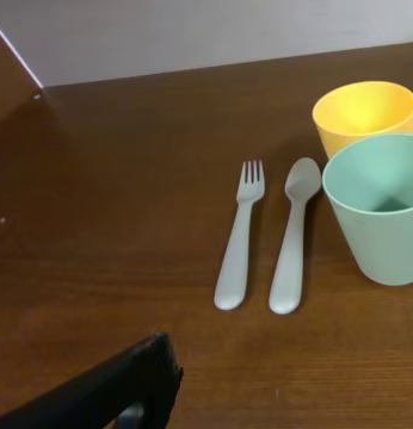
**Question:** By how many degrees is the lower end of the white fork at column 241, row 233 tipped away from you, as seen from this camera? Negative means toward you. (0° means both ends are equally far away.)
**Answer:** -44

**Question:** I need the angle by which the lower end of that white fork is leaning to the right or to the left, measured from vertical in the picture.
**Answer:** to the left by 11°

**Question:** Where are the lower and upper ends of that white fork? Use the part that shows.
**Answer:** column 226, row 309 and column 255, row 160

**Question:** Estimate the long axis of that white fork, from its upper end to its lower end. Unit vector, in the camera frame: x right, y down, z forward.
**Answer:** [-0.19, 0.69, -0.70]

